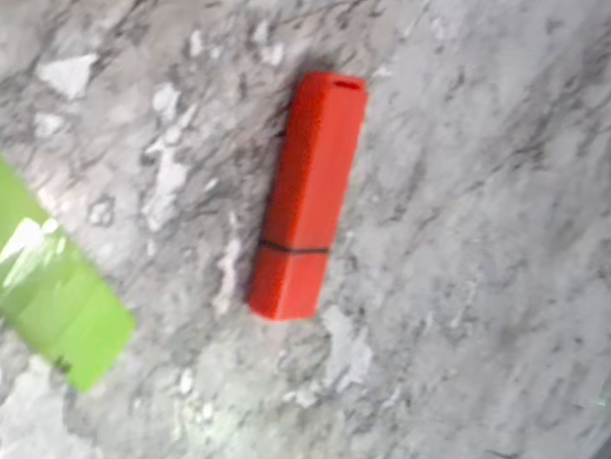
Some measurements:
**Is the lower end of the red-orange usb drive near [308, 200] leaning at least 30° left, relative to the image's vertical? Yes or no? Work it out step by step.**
Ends: lower [276, 321]; upper [340, 75]
Result: No.

